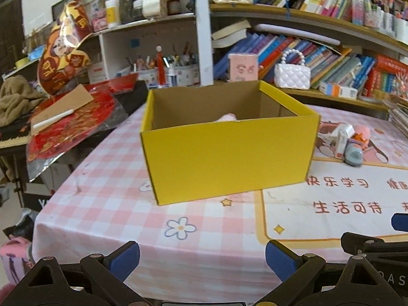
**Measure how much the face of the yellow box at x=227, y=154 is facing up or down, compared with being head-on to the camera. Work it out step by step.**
Normal (right, down, forward): (0.17, 0.51, -0.84)
Result: down by 33 degrees

